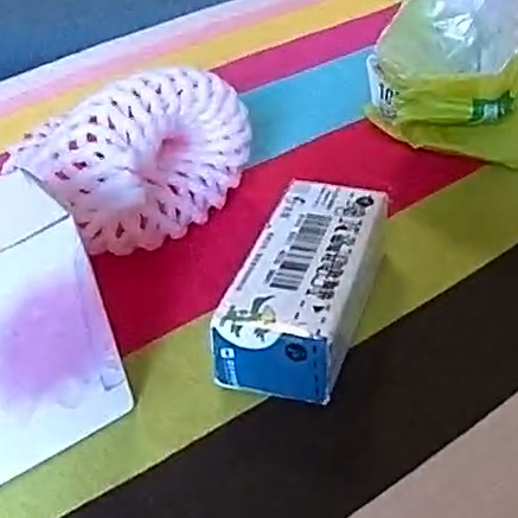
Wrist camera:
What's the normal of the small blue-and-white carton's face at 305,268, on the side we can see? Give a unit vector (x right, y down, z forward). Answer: (-0.07, -0.80, -0.60)
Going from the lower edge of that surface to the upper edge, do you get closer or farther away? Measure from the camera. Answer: Farther away
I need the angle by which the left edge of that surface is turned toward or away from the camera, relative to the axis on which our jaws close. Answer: 6 deg away
